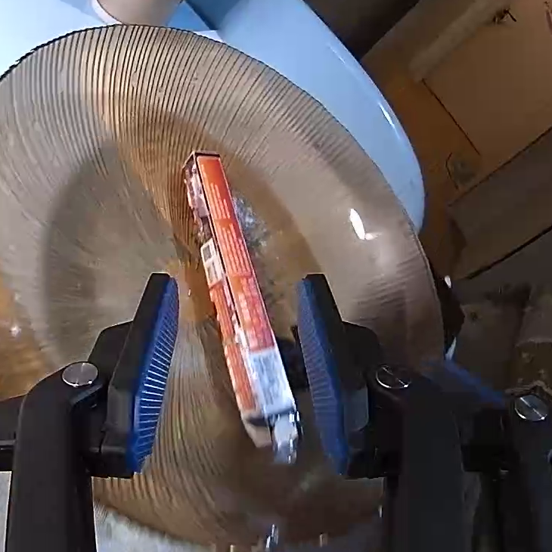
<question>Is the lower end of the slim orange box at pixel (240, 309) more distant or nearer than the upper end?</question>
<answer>Nearer.</answer>
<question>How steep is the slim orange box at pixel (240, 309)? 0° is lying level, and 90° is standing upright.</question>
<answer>1 degree.</answer>
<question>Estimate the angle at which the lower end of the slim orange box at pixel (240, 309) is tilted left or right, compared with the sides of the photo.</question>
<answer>15 degrees right.</answer>
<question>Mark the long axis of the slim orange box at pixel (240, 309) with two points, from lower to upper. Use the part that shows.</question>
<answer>(282, 464) and (200, 151)</answer>
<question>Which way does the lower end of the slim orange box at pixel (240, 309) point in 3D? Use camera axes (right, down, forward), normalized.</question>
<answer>(0.27, 0.92, -0.27)</answer>
